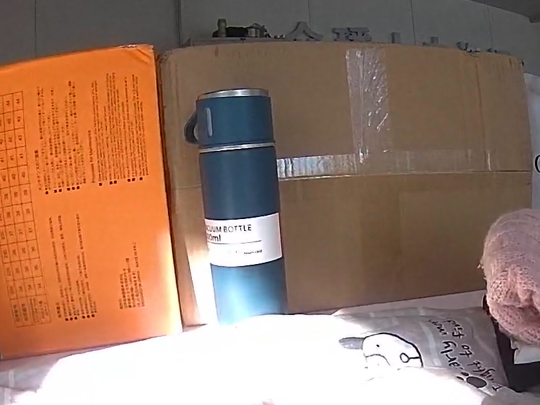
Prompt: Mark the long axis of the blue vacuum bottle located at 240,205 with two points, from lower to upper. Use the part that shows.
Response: 254,321 and 227,89

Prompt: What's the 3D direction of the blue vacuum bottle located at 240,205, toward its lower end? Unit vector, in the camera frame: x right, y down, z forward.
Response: x=0.11, y=0.99, z=0.09

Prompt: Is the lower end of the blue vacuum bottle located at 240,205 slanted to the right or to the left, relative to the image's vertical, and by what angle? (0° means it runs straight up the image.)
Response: to the right by 7°

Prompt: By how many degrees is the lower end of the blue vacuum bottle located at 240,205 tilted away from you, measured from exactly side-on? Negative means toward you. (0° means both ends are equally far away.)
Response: 5

